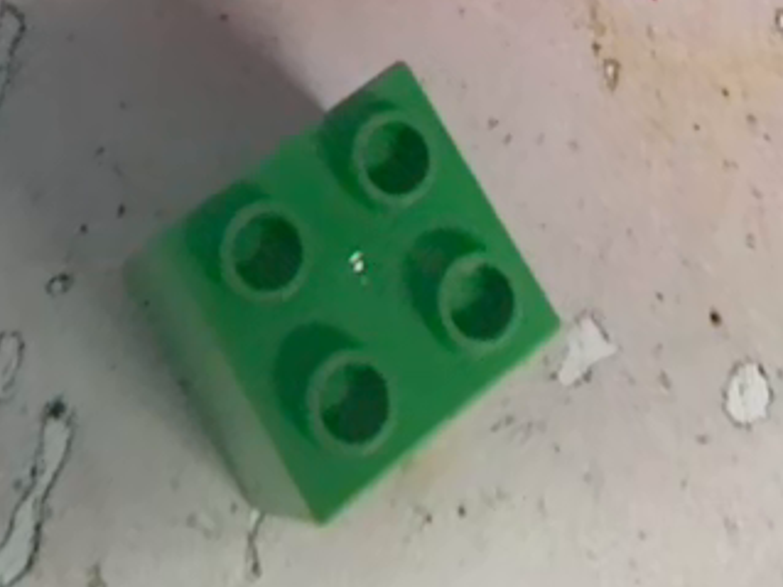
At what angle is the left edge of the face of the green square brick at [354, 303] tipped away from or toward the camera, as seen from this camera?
Toward by 8 deg
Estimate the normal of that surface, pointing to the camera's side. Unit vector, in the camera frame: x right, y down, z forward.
(0.15, -0.06, -0.99)
